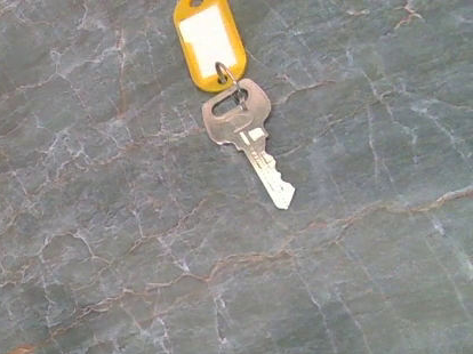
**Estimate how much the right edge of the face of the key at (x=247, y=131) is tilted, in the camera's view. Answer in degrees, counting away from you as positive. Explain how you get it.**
Normal (right, down, forward): (-0.19, -0.27, -0.94)
Result: -11

